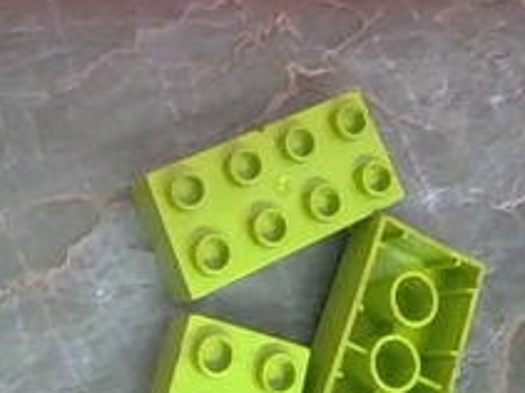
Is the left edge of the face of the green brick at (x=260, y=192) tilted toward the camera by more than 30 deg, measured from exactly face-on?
no

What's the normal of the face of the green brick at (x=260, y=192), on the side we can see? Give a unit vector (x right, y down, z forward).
[0.31, -0.16, -0.94]

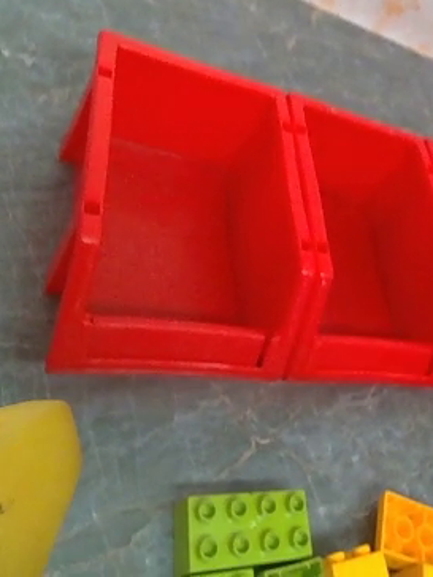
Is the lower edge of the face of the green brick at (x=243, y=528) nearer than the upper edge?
yes

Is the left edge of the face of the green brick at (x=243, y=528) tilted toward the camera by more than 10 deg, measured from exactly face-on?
yes

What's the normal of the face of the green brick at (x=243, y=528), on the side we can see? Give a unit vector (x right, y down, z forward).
[0.39, -0.49, -0.78]

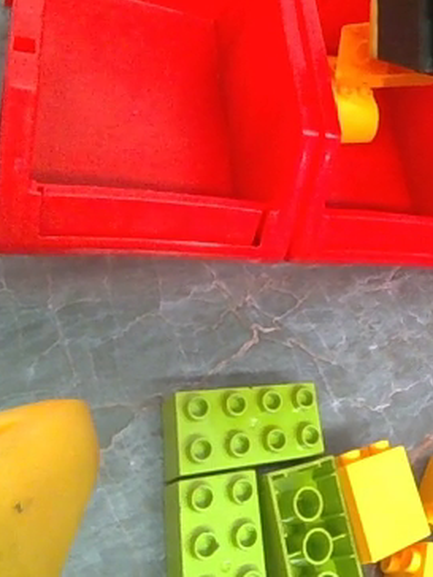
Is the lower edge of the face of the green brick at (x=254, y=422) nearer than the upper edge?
yes

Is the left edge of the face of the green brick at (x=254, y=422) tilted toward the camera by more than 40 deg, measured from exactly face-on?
no

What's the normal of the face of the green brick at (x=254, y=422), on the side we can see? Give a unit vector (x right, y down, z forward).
[0.34, -0.37, -0.87]

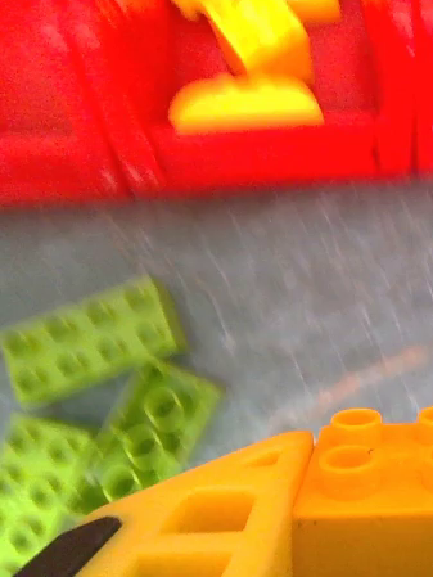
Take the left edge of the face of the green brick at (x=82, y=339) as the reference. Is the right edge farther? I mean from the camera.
no

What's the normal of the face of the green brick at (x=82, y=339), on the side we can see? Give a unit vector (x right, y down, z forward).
[-0.25, -0.18, -0.95]

